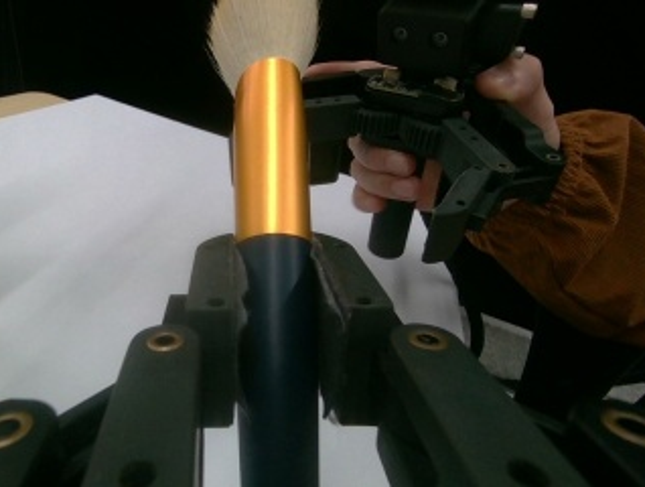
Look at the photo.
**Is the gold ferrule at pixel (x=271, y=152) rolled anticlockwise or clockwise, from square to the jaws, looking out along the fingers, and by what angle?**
Clockwise by 1°.

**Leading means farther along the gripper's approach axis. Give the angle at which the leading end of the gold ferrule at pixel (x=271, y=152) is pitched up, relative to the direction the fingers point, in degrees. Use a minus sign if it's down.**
56

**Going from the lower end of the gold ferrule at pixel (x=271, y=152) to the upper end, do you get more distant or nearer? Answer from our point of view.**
More distant.

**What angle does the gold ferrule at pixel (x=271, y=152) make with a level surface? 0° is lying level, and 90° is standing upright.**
41°.

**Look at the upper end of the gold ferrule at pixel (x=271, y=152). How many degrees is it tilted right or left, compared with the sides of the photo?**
0°.

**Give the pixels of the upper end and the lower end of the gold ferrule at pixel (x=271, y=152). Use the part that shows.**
(x=270, y=57) and (x=271, y=239)

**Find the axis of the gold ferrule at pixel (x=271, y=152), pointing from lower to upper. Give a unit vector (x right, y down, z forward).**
x=-0.04, y=-0.96, z=0.29

